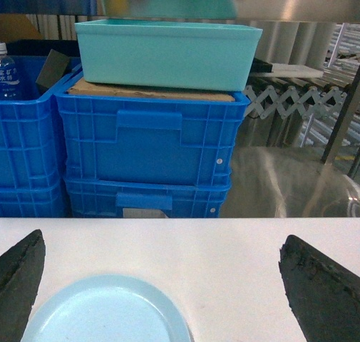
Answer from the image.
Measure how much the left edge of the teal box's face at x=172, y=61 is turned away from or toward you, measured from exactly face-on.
away by 1°
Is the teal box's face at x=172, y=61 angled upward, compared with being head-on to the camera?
no
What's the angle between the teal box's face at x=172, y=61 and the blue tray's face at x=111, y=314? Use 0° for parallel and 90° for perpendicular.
85°
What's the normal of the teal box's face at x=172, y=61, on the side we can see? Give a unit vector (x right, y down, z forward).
[-0.01, 0.53, -0.85]
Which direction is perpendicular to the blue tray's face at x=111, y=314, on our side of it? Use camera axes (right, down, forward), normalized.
[0.10, -0.89, -0.45]
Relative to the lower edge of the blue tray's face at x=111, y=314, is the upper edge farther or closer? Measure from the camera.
farther
